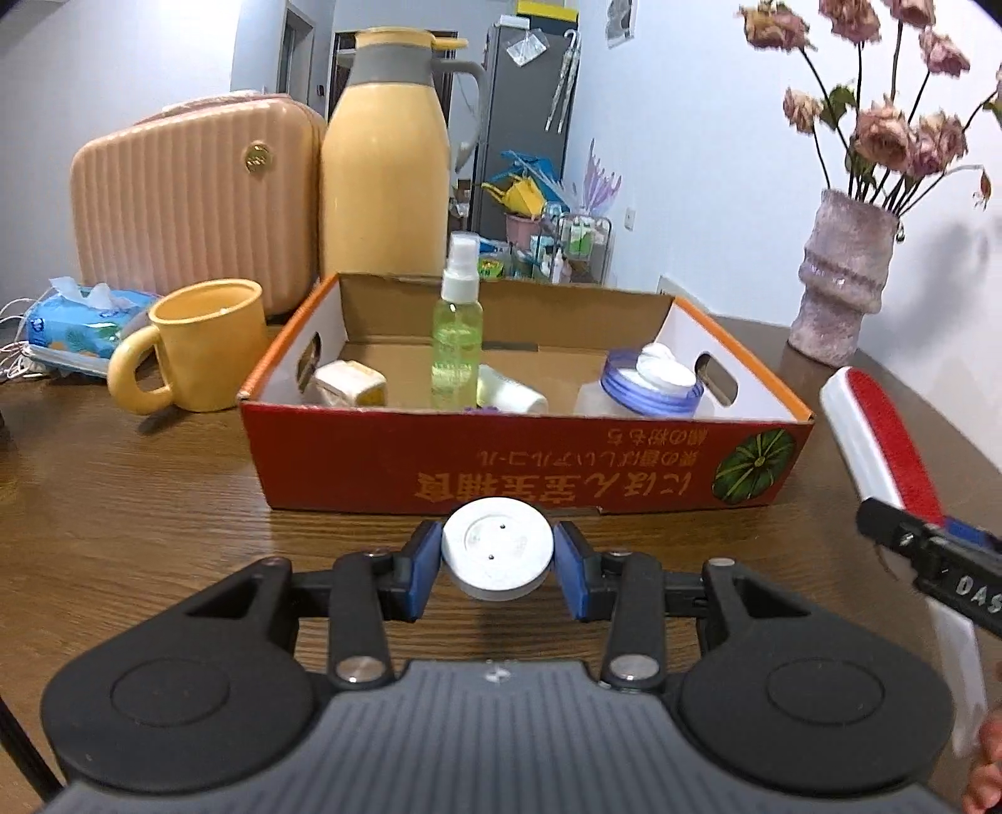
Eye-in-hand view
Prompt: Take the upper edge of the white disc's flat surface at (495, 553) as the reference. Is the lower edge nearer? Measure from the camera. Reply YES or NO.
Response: YES

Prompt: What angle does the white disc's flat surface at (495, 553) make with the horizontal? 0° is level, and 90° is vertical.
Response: 13°

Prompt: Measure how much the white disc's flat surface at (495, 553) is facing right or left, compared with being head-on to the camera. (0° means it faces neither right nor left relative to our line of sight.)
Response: Right by 2°

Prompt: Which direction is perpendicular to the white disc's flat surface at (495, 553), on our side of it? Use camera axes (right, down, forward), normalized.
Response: [0.04, -0.71, -0.70]

